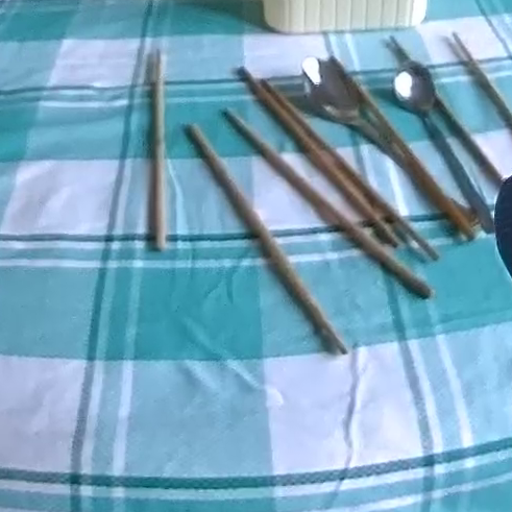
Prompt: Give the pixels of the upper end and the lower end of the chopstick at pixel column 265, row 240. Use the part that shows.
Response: column 189, row 124 and column 343, row 354

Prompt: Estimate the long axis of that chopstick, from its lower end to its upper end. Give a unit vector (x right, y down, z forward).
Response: x=-0.43, y=-0.69, z=0.58

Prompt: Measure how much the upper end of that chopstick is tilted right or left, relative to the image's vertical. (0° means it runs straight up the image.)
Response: 34° left

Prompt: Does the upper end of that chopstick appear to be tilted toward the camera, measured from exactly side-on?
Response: No

